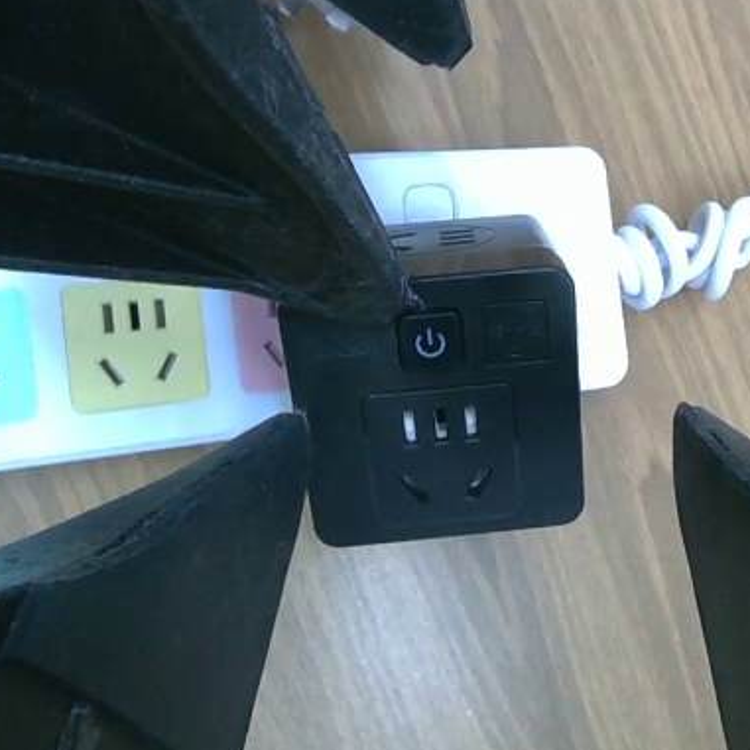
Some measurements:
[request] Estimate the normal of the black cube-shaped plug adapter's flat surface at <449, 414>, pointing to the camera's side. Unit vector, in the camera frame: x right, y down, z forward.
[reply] (-0.04, 0.36, -0.93)
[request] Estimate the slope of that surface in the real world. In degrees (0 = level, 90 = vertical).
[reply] 24°
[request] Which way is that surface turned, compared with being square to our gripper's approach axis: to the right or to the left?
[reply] To the right
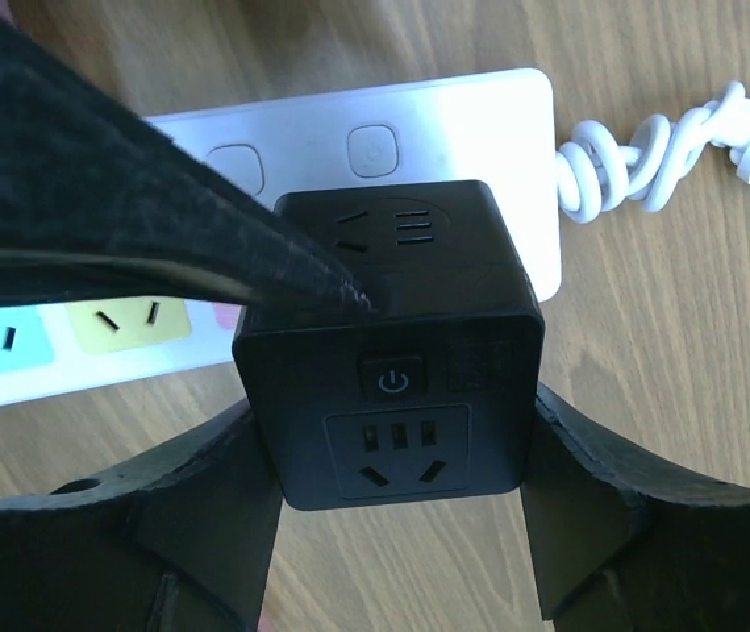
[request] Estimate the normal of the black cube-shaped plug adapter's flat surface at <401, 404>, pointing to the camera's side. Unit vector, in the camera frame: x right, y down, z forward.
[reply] (0.01, 0.59, -0.81)
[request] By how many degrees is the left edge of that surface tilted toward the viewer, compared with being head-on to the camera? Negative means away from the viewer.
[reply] 4
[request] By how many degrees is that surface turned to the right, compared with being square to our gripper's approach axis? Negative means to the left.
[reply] 5
